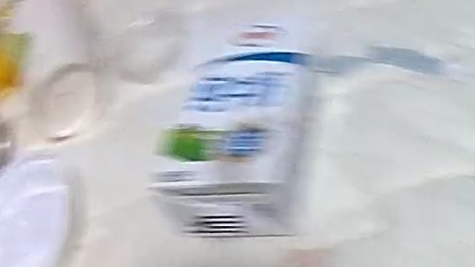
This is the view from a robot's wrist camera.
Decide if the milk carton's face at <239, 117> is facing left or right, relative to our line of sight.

left

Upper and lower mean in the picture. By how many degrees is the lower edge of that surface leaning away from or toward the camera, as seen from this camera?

45° toward

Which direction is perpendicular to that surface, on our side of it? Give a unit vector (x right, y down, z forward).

x=-0.30, y=-0.65, z=-0.70

